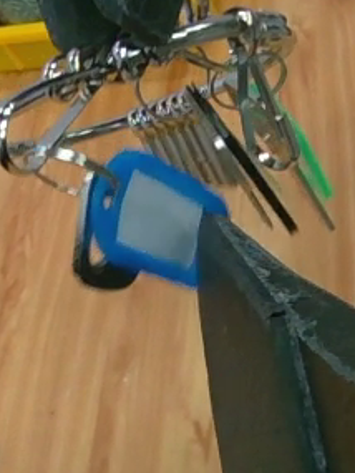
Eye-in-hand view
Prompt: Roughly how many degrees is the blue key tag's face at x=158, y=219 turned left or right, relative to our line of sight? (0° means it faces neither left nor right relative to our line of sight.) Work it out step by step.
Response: Normal (right, down, forward): [0.64, 0.19, -0.74]
Result: Right by 39 degrees.

